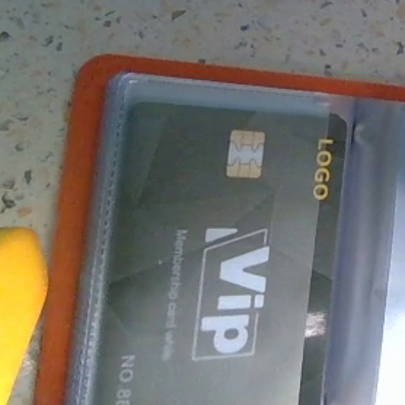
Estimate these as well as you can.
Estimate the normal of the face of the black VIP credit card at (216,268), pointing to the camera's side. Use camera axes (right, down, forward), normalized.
[0.19, 0.21, -0.96]
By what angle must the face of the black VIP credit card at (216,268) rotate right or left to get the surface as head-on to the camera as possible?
Turn it 13° left.
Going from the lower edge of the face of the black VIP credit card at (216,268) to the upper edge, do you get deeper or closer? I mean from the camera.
Closer.
